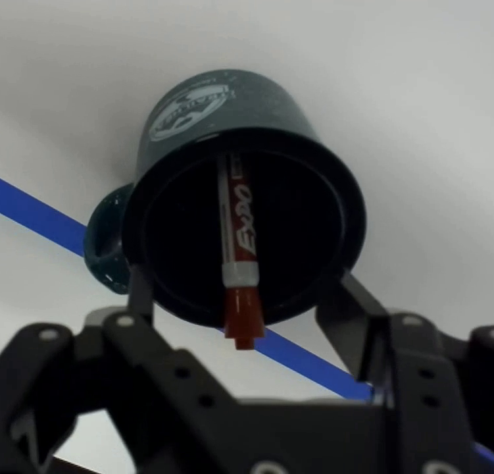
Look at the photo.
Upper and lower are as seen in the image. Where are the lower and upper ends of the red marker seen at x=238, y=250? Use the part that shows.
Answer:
x=245, y=349 and x=232, y=153
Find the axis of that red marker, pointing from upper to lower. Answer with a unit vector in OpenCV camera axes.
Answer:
[0.07, 0.99, -0.15]
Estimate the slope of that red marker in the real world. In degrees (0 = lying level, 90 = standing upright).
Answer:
45°.
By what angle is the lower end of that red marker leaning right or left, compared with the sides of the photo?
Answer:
4° right.
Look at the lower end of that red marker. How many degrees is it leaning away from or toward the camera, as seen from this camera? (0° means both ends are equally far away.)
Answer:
7° toward the camera.
